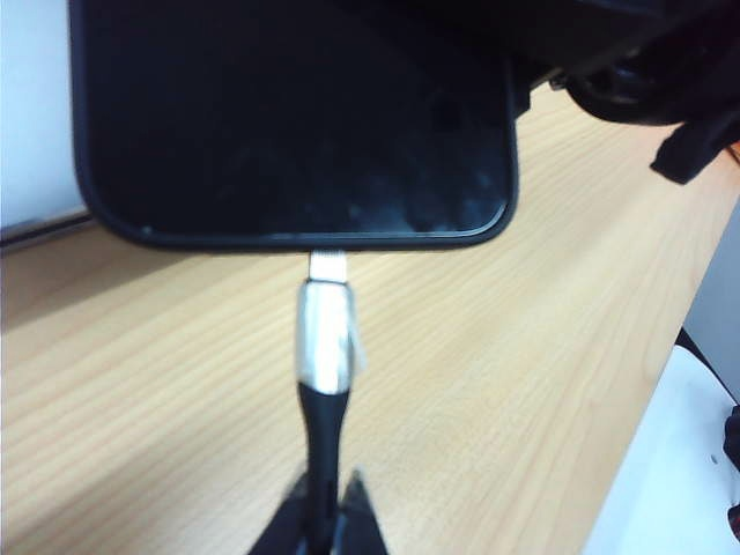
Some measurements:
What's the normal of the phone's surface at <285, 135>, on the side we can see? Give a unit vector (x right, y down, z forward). (0.35, -0.06, -0.94)
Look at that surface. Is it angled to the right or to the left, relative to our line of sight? right
